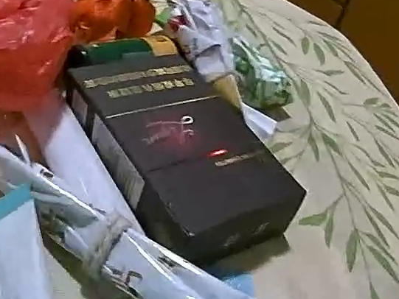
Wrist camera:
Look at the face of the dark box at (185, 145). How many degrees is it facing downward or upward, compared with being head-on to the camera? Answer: upward by 48°
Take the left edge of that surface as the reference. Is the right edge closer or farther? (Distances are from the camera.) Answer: farther
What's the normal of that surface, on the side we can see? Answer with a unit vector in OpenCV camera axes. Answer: (0.30, -0.71, -0.64)
